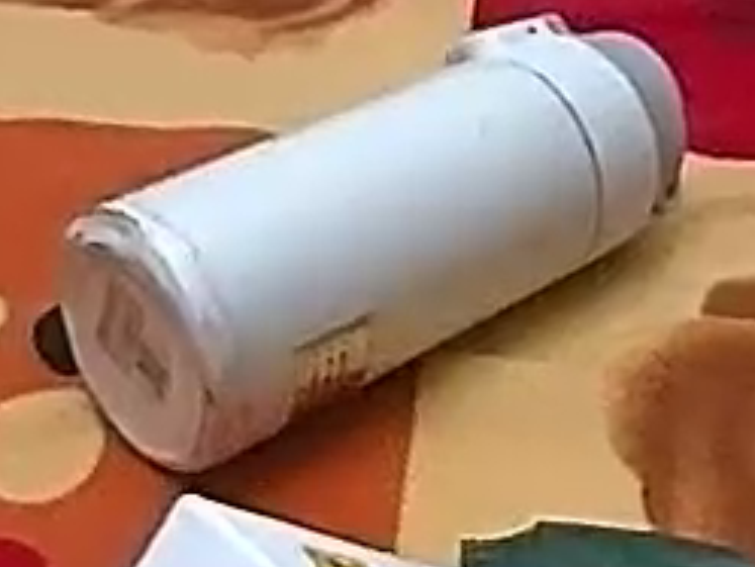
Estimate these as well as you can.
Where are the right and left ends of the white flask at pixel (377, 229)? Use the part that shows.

(675, 81) and (81, 379)

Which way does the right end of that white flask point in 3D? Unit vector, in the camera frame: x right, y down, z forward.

(0.73, -0.39, 0.56)

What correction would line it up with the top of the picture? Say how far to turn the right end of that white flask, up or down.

Turn it 27 degrees down

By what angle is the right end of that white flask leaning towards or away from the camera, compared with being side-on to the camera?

36 degrees away

